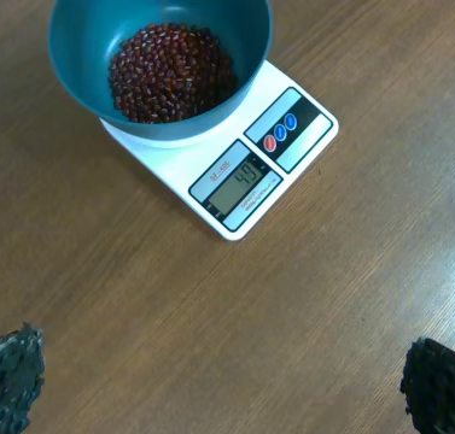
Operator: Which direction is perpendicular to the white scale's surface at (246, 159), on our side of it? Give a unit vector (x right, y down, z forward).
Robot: x=0.05, y=-0.18, z=-0.98
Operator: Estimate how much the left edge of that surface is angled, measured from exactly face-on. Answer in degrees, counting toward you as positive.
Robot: 6
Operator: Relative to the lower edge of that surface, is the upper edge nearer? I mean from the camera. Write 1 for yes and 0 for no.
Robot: 0
